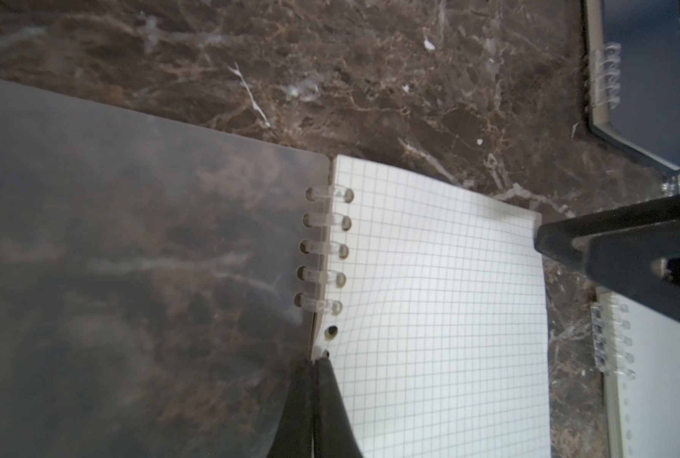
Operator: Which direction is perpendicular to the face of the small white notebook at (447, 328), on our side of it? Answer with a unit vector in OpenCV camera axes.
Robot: [0.45, -0.07, -0.89]
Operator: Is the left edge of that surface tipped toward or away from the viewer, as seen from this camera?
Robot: toward the viewer
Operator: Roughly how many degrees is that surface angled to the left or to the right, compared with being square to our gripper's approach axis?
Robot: 24° to the right
